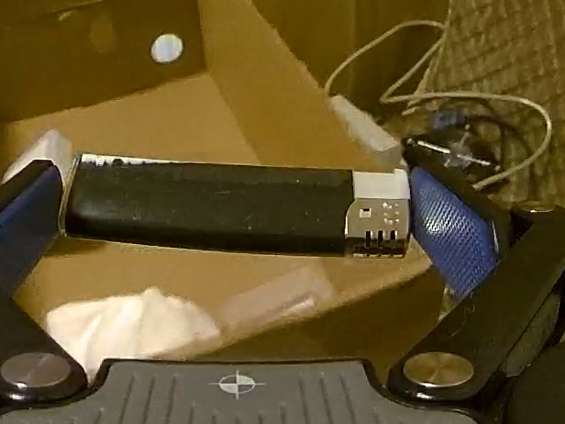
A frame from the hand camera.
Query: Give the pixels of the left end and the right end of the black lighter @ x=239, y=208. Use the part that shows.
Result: x=64, y=190 and x=414, y=217
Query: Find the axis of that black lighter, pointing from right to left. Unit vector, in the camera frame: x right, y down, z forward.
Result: x=-1.00, y=-0.07, z=-0.05
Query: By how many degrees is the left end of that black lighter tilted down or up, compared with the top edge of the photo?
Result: Up by 4°
